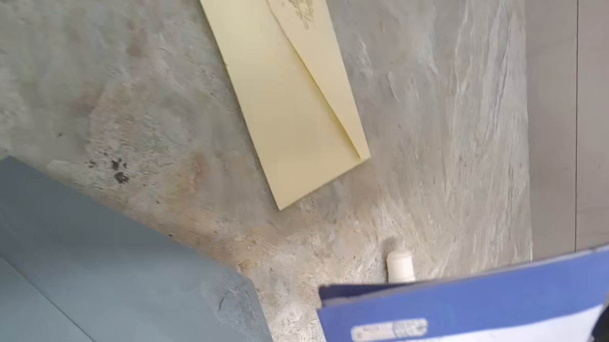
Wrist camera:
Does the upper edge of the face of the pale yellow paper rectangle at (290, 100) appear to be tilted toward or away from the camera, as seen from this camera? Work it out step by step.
Normal (right, down, forward): (0.64, -0.20, -0.75)
Result: Away

